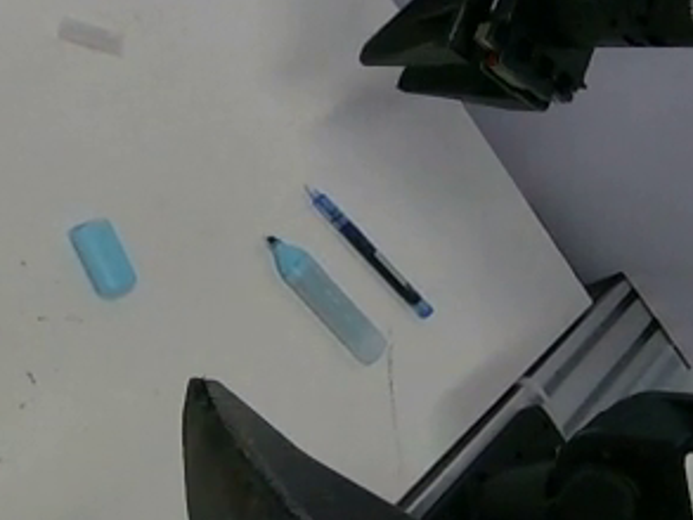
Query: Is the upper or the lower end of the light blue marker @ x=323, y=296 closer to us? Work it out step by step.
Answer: Ends: upper x=268, y=237; lower x=380, y=357
Axis, lower to upper (right, down, forward): (-0.64, -0.72, -0.28)
Result: the upper end
